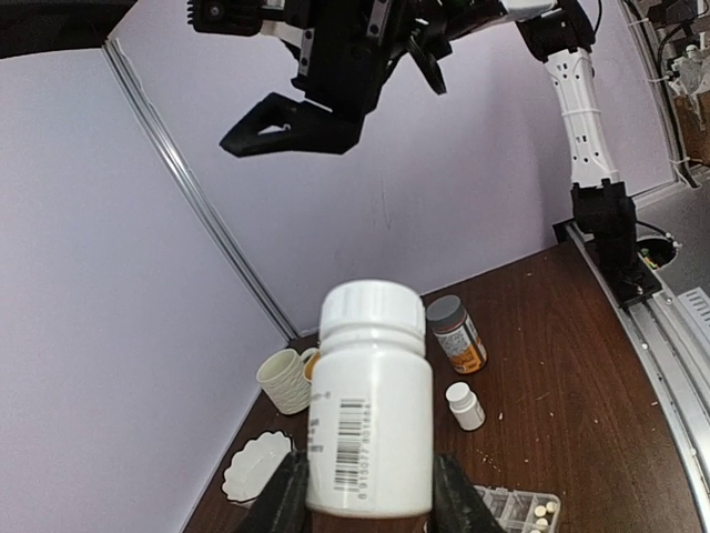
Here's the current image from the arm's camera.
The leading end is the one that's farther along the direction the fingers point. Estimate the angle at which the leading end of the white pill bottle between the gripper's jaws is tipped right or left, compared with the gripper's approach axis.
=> 1 degree right
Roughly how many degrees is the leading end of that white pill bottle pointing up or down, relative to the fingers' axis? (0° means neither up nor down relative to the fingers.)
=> 34 degrees up
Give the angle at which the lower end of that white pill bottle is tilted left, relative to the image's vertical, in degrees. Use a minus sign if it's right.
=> 1
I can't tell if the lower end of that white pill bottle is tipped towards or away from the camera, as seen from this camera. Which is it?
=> towards the camera
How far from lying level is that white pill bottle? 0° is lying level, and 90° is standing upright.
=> 29 degrees
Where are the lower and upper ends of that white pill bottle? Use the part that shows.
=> (370,517) and (375,280)
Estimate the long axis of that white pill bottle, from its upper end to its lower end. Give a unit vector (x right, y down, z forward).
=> (-0.04, 0.84, -0.55)
